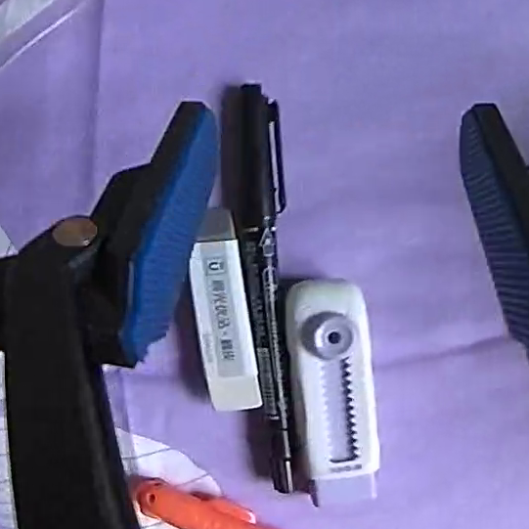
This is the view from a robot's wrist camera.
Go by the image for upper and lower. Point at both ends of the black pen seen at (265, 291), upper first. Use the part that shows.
(254, 84) and (285, 493)
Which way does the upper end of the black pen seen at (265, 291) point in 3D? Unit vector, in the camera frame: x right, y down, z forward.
(-0.05, -1.00, 0.01)
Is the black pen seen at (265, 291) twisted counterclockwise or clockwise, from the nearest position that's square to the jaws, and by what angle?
7° counterclockwise
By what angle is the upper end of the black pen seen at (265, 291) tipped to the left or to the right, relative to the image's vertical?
4° to the left
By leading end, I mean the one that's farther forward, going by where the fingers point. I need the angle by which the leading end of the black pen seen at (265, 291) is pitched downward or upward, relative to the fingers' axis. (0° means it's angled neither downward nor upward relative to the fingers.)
46° upward
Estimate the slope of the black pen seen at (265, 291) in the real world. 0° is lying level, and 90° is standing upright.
2°
